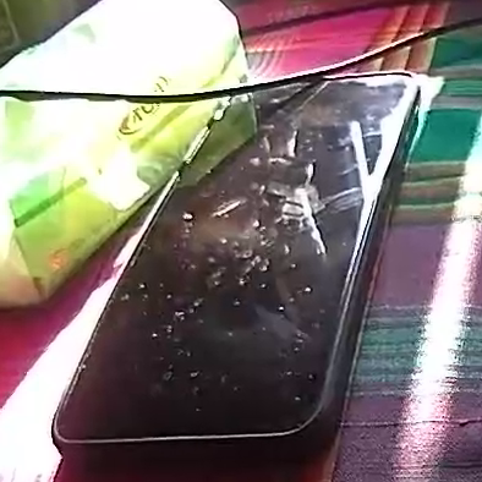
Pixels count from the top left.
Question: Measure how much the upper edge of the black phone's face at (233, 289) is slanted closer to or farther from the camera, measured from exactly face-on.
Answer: Farther by 51°

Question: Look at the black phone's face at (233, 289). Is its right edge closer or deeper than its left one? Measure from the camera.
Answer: Closer

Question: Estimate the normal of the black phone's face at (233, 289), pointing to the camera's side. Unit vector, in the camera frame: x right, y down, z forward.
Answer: (-0.28, -0.78, -0.56)

